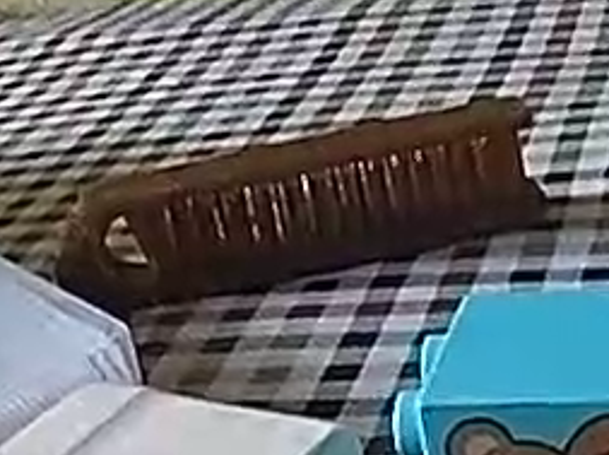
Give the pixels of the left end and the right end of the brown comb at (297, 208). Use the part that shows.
(56, 267) and (539, 156)
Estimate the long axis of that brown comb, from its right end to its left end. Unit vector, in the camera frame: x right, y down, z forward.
[-0.98, 0.22, -0.02]
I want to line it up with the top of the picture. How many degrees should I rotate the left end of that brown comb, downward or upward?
Turn it up by 13 deg.
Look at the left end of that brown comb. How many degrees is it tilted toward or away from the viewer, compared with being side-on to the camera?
Toward by 1 deg.
